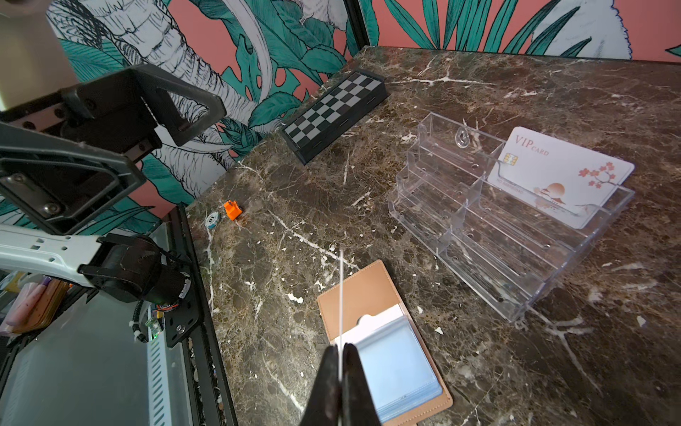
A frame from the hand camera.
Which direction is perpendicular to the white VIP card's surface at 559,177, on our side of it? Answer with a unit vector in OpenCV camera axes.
x=-0.86, y=0.14, z=-0.49
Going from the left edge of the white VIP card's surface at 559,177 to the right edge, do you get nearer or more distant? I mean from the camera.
nearer
